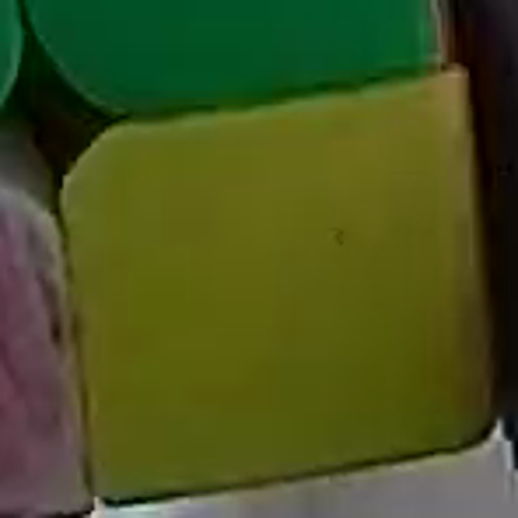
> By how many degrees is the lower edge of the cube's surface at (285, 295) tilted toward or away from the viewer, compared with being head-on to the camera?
15 deg away
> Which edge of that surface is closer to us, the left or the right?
left
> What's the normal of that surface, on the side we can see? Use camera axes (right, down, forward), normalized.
[0.14, 0.23, -0.96]
